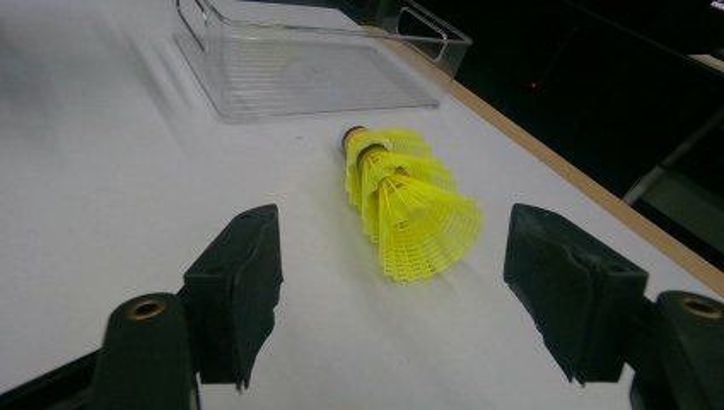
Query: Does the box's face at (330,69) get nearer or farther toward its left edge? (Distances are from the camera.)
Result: Nearer.
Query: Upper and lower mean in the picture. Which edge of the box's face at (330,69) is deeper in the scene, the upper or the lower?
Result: The lower edge.
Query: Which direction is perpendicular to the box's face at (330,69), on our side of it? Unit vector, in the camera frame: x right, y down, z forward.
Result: x=0.49, y=0.74, z=-0.46
